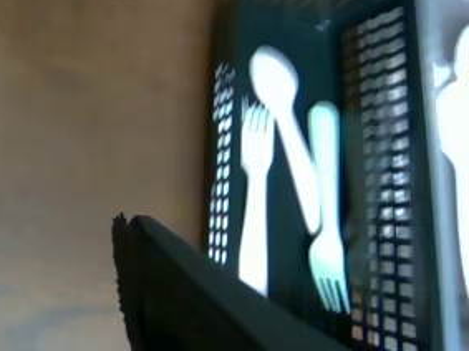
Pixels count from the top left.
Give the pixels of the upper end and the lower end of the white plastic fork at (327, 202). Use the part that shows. (325, 101) and (330, 311)
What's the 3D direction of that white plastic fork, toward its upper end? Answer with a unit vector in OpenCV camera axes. x=0.07, y=-0.99, z=0.13
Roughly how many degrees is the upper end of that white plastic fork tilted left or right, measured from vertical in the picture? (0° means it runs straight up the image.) 1 degree left
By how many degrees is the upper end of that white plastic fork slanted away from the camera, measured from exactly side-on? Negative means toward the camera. 6
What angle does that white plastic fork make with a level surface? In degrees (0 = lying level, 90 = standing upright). 1 degree
